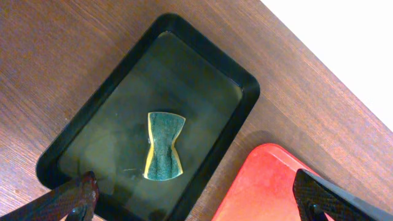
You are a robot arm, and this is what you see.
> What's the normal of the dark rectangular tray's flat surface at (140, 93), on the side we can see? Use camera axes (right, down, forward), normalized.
[0.28, -0.10, -0.95]
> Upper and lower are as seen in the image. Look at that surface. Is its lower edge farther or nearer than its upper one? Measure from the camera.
nearer
